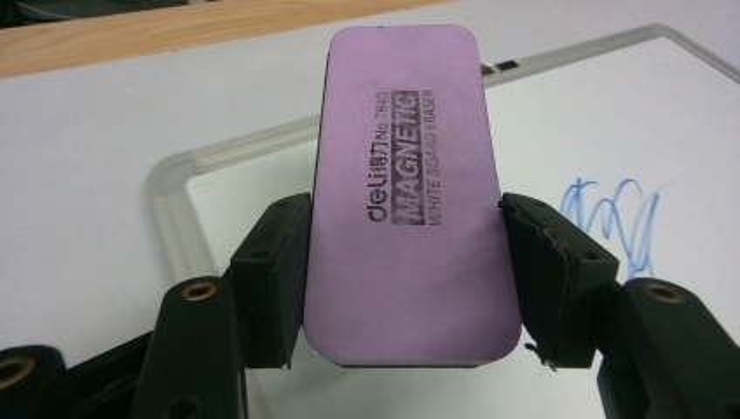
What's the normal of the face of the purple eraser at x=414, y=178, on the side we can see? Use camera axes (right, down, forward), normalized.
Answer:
x=0.02, y=-0.39, z=-0.92
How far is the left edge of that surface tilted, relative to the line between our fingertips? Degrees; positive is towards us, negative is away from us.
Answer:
1
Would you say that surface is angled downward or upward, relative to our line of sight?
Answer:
up
